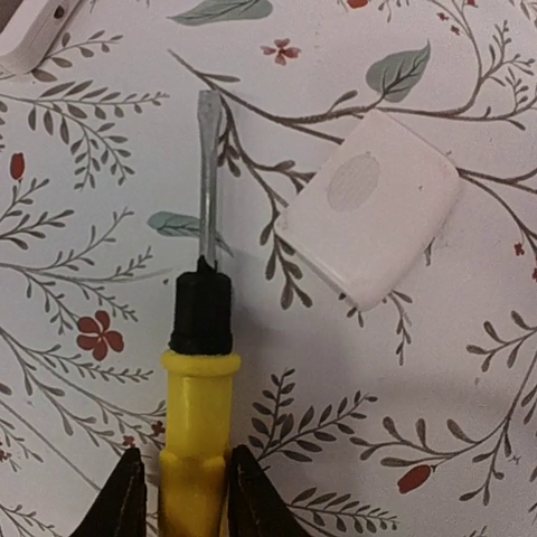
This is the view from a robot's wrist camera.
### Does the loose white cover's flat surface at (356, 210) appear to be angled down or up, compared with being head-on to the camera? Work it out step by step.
Normal (right, down, forward): x=0.06, y=-0.07, z=-1.00
Result: up

